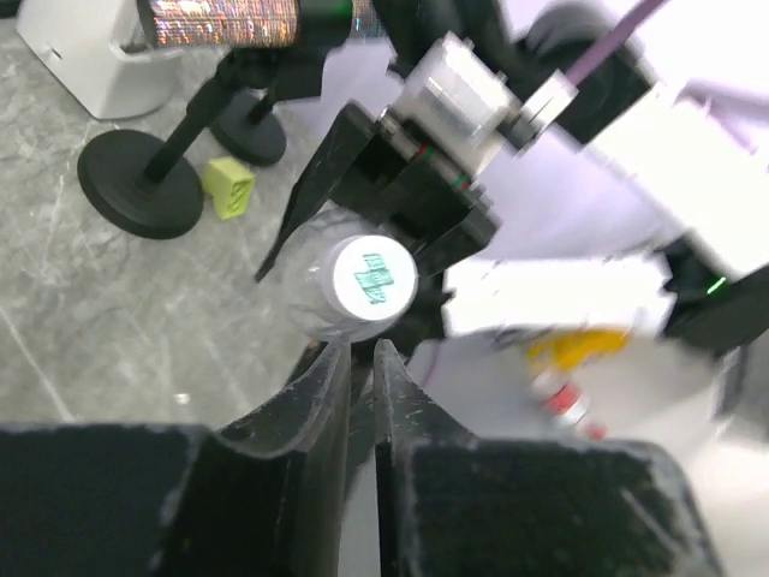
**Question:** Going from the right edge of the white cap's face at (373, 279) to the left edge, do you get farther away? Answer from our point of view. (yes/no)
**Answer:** no

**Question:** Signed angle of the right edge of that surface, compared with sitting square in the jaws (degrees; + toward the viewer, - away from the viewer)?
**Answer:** -18

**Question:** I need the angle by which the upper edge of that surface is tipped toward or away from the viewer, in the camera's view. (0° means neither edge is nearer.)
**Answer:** away by 1°

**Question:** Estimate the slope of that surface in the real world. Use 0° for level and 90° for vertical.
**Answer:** 40°

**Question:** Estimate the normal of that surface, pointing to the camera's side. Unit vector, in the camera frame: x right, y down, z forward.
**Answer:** [0.31, 0.00, -0.95]

